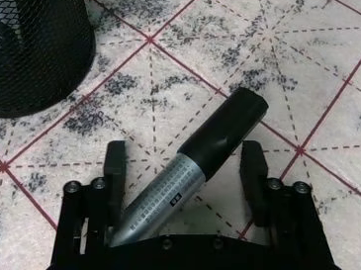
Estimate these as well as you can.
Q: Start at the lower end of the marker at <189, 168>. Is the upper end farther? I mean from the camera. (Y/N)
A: Y
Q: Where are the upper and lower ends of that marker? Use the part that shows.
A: <257, 93> and <114, 251>
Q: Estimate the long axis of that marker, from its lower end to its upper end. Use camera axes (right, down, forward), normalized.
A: (0.67, -0.68, 0.28)
